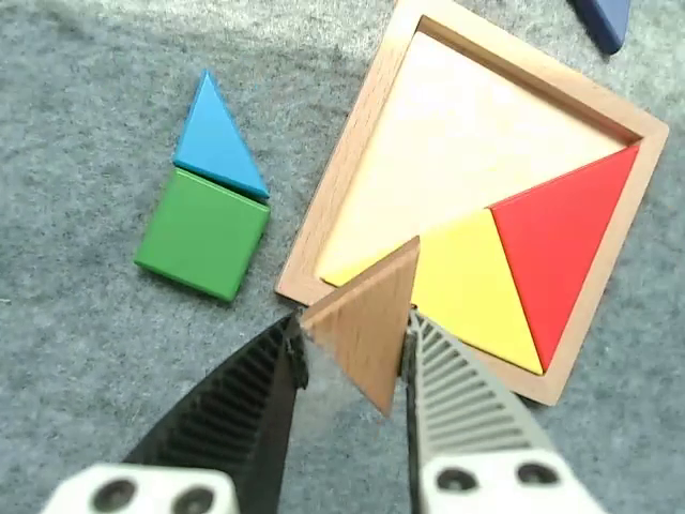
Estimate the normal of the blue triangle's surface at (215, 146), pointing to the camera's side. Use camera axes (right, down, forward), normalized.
(0.23, -0.04, -0.97)
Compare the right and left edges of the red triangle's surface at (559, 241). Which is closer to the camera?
Left
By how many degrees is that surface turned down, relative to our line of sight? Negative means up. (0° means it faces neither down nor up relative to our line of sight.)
1
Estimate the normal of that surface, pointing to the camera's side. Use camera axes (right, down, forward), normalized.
(0.18, 0.05, -0.98)
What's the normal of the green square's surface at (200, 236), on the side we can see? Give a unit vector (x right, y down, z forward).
(0.18, 0.03, -0.98)
